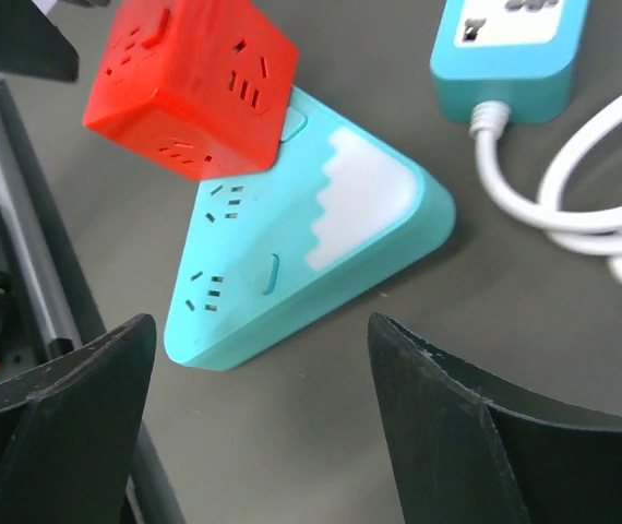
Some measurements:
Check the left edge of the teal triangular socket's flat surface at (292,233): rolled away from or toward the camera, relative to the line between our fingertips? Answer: away
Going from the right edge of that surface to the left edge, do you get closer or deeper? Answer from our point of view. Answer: deeper
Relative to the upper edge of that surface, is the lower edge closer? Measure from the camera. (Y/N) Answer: Y
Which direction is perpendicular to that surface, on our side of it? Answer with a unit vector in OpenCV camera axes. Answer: (-0.57, -0.25, -0.78)
